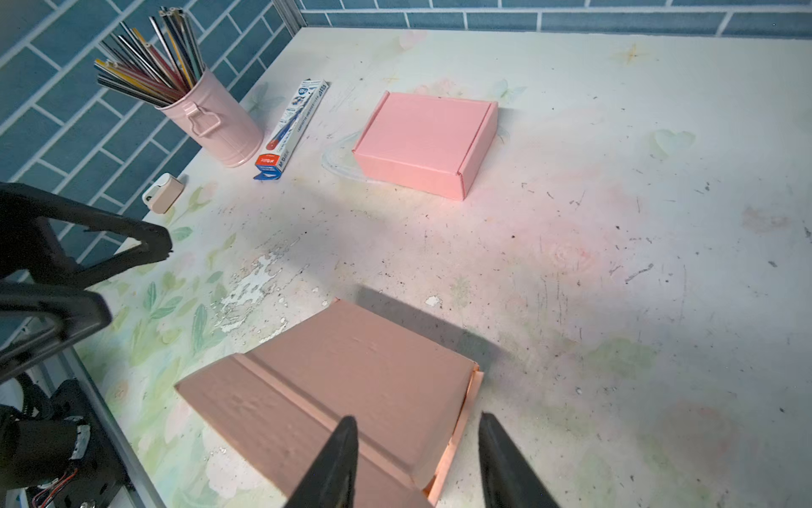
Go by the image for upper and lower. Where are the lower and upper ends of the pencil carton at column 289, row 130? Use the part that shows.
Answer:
column 261, row 182 and column 319, row 75
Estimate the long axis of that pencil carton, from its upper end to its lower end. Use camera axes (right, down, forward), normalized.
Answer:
[-0.30, 0.89, -0.36]
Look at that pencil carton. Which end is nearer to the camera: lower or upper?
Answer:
lower
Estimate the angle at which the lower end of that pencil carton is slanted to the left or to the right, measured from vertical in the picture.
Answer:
28 deg left
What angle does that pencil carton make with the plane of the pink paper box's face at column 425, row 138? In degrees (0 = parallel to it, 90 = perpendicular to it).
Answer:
0 deg
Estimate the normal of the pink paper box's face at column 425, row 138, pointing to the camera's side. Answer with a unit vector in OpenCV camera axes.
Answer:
[-0.30, -0.43, -0.85]
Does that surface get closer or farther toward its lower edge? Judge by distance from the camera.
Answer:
closer
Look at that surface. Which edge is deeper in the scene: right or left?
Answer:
left
